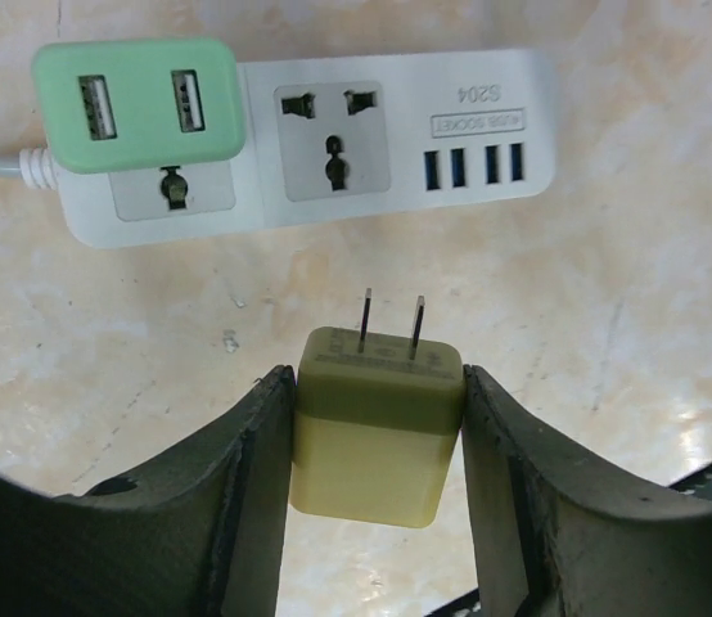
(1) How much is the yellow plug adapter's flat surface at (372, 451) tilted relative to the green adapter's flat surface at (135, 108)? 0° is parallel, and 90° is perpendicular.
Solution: 18 degrees.
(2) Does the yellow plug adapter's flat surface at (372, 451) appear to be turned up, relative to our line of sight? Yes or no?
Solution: No.
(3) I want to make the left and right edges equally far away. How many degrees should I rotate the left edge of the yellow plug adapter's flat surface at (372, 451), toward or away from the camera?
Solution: Turn it toward the camera by 2 degrees.
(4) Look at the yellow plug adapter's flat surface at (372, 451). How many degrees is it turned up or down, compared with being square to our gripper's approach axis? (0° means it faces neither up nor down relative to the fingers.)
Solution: Up by 28 degrees.
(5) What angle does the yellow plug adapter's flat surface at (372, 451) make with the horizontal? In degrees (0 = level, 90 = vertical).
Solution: 18 degrees.
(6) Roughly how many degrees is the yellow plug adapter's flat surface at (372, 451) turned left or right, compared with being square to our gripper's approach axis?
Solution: Left by 1 degree.
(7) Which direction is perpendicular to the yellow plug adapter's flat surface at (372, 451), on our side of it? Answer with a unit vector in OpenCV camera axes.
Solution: [-0.06, 0.37, -0.93]
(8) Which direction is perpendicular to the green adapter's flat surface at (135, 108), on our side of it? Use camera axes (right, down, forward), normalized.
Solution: [0.24, 0.26, -0.94]
